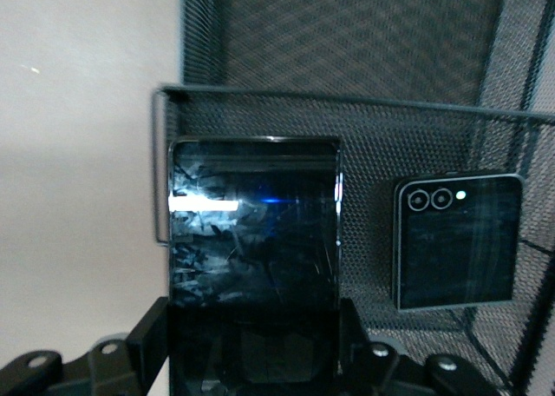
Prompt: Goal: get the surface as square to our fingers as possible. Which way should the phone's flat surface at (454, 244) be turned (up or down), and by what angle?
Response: turn it up by 6 degrees

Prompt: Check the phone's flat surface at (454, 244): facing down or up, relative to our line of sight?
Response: down

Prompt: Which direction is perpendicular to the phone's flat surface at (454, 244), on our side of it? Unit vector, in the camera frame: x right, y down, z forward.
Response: [0.01, 0.25, -0.97]

